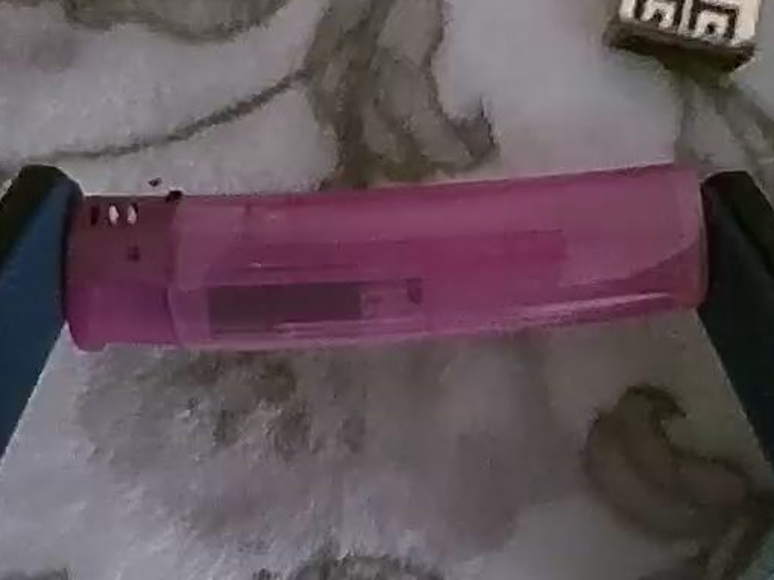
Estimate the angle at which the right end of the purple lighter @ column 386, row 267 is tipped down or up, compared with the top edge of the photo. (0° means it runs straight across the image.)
up by 3 degrees
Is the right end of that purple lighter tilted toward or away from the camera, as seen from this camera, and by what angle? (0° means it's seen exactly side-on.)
0 degrees
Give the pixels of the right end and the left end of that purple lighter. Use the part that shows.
column 708, row 238 and column 64, row 267
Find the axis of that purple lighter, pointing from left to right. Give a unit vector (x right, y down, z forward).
[1.00, -0.05, 0.00]
